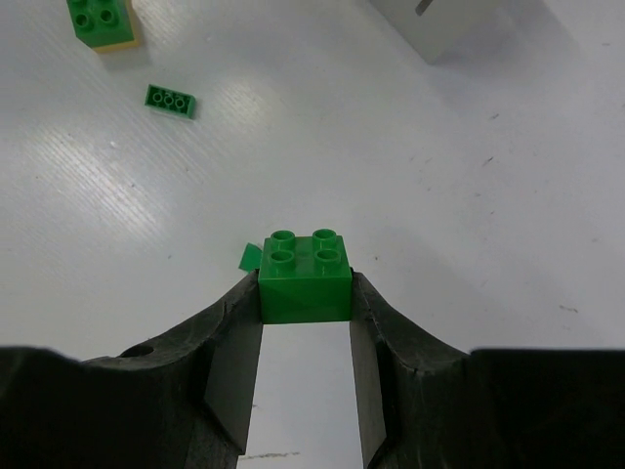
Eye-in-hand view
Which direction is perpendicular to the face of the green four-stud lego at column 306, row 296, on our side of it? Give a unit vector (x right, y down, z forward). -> x=0.05, y=0.46, z=-0.89
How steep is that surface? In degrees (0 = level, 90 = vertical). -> 22 degrees
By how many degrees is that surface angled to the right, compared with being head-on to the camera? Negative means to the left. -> 3
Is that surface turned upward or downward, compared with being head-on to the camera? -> down
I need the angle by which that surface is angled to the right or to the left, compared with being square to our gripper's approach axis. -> 5 degrees right
